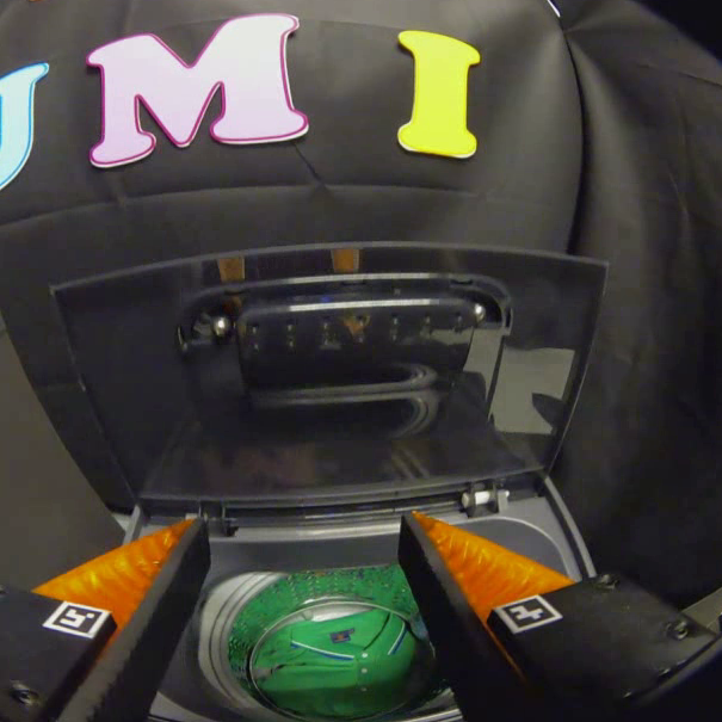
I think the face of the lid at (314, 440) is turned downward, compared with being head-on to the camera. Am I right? yes
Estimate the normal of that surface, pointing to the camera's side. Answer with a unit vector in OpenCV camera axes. (0.15, 0.47, -0.87)
